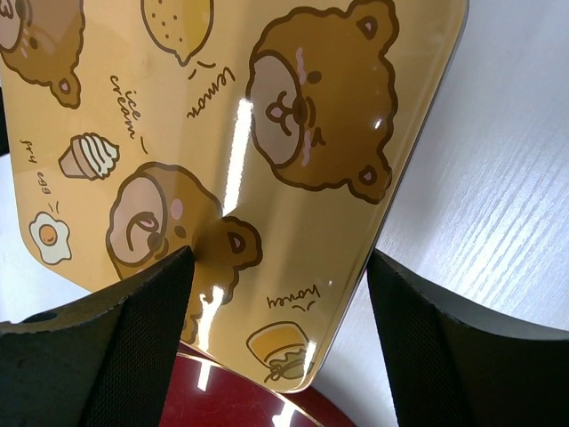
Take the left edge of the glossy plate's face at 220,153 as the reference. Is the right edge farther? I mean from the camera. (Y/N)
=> N
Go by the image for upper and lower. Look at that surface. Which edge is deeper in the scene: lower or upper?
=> the lower edge
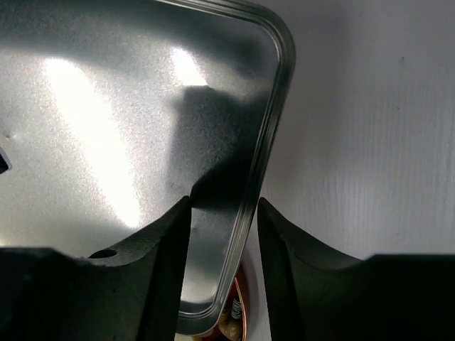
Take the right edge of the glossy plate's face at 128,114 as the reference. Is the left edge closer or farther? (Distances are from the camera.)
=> farther
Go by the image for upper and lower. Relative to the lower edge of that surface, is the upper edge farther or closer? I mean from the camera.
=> closer
